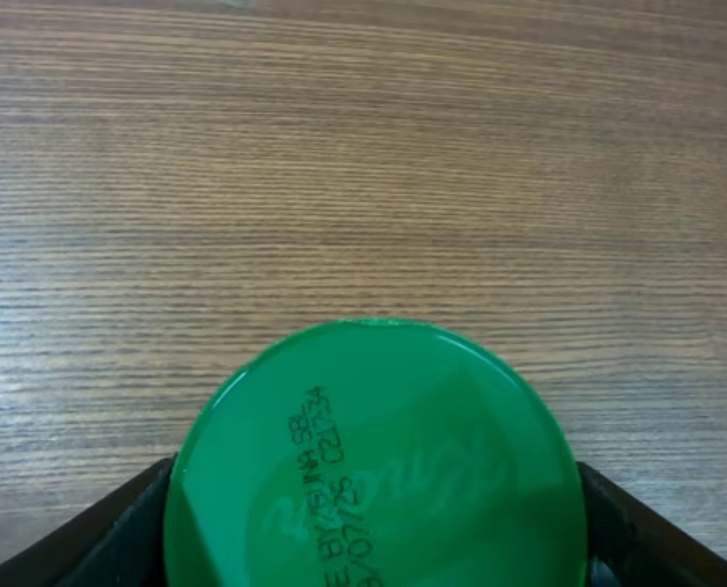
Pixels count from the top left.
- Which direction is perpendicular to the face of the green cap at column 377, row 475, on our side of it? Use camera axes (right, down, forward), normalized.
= (0.05, -0.26, -0.96)
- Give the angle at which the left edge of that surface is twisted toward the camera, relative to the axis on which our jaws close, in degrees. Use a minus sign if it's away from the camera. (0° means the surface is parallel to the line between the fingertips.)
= 4
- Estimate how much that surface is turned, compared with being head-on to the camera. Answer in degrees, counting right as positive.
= 5
